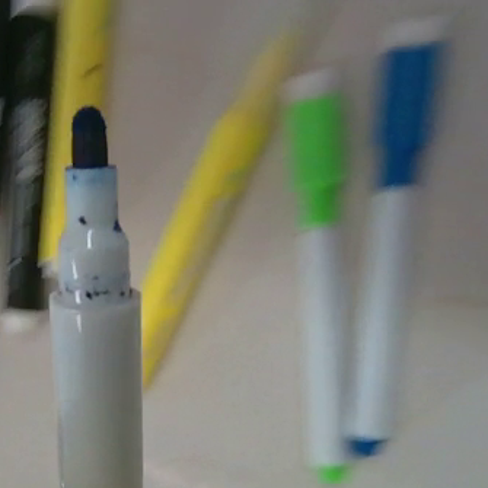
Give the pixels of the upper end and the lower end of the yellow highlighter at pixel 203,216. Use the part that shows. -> 283,28 and 133,379
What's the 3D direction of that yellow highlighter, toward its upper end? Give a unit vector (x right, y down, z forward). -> x=0.40, y=-0.92, z=-0.05
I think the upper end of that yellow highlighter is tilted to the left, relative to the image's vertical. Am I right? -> nope
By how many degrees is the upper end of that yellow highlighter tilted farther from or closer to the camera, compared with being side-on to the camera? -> closer by 2 deg
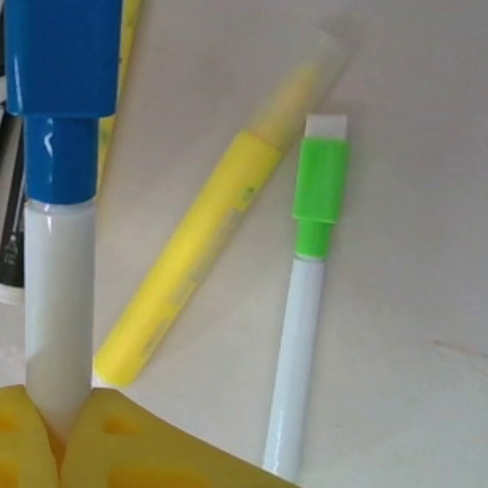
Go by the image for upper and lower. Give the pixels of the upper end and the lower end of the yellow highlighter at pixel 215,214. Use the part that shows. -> 333,36 and 104,379
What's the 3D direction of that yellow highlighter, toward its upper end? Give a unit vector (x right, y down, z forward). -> x=0.55, y=-0.83, z=-0.09
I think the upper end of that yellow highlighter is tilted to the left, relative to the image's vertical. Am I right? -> nope
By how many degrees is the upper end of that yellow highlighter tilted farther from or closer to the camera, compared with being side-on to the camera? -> closer by 5 deg
